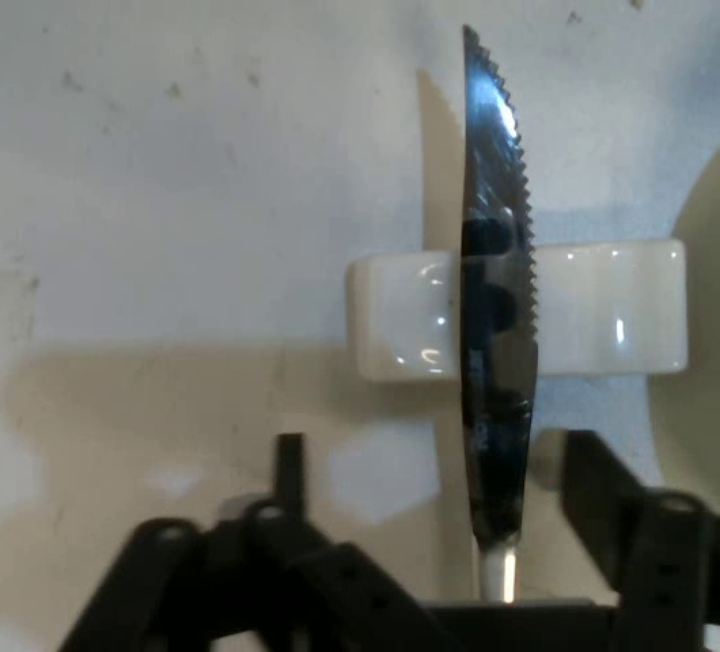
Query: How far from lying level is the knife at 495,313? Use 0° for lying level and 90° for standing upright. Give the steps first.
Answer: Ends: lower 502,600; upper 490,23
Axis, upper to lower (right, down, forward): [0.03, 1.00, 0.06]
Up: [0.02, 0.00, -1.00]
Result: 3°.
